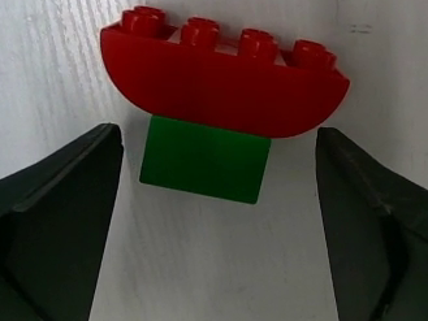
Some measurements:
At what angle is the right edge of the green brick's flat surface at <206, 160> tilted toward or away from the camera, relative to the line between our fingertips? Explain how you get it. Normal (right, down, forward): (-0.04, 0.38, -0.92)
Line between the fingertips: (1.00, 0.01, -0.05)
Result: 0°
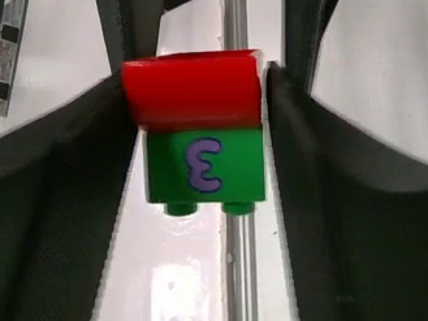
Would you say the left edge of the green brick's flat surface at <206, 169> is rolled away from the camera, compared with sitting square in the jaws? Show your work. Normal (right, down, forward): (-0.18, 0.43, -0.88)
Line between the fingertips: (1.00, 0.01, -0.01)
Result: yes
